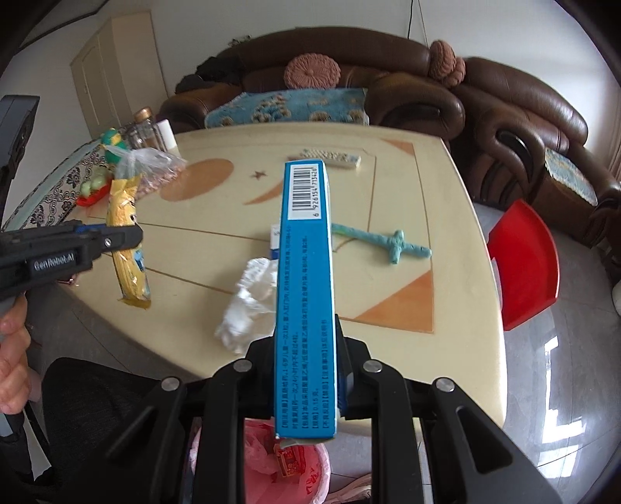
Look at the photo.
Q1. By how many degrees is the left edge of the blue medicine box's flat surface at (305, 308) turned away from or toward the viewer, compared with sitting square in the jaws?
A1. away from the viewer by 4°

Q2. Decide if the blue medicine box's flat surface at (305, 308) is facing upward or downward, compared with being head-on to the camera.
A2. upward

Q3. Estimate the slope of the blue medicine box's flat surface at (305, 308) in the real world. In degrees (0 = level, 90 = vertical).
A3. 11°

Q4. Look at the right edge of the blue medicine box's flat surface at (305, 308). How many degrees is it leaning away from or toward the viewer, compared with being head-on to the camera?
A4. toward the viewer by 4°

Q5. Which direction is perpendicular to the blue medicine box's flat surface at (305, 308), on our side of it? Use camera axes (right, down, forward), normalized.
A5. [-0.05, -0.50, -0.87]

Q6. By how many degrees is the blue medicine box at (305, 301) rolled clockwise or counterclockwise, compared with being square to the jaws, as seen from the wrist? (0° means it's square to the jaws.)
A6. 0°

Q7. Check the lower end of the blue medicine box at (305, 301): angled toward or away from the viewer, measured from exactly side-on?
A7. toward the viewer

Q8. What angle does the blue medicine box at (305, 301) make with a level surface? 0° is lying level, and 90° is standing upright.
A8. 11°

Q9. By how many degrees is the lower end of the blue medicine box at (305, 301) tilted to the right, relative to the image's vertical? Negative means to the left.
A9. 0

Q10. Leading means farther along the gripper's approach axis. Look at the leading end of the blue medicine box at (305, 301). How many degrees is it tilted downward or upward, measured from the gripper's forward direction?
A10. upward by 48°

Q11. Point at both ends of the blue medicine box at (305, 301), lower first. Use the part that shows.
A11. (304, 442) and (306, 159)

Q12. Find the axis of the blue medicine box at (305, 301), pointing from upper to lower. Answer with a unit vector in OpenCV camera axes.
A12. [0.00, 0.87, -0.50]

